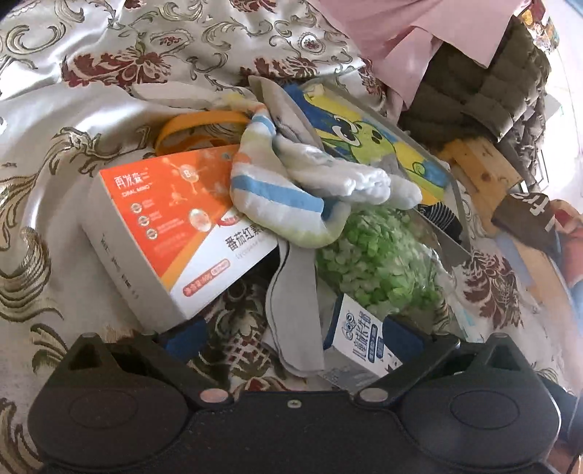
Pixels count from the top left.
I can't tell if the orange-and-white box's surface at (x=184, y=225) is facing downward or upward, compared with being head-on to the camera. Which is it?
upward
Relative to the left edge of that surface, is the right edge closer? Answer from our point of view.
no
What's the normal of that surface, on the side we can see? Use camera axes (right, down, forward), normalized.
x=0.71, y=-0.45, z=-0.53
